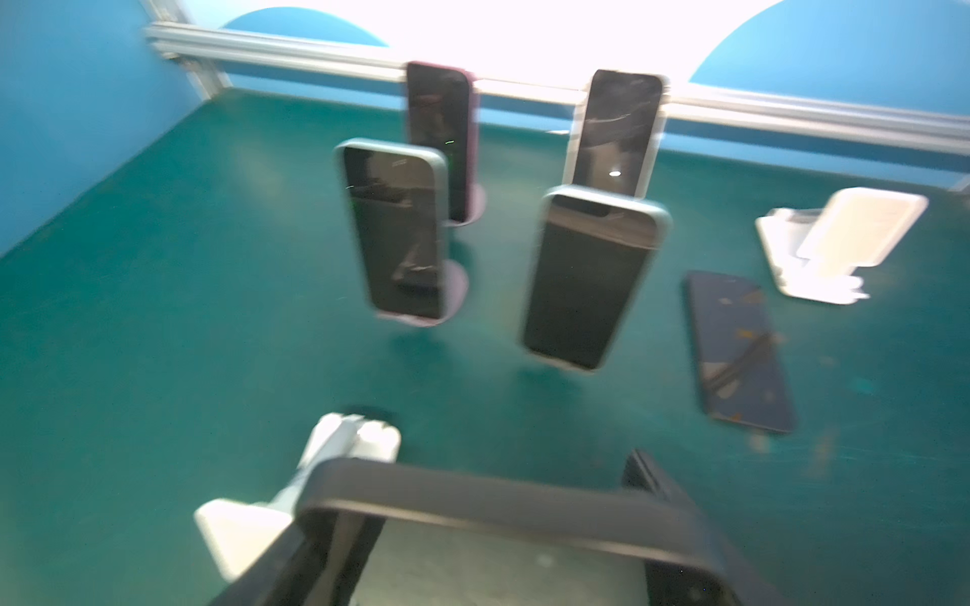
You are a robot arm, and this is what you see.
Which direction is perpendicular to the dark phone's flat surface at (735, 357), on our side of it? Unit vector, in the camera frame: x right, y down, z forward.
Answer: x=0.00, y=-0.54, z=-0.84
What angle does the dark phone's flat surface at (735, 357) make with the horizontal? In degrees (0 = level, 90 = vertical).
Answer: 1°
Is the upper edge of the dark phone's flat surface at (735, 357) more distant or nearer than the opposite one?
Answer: more distant
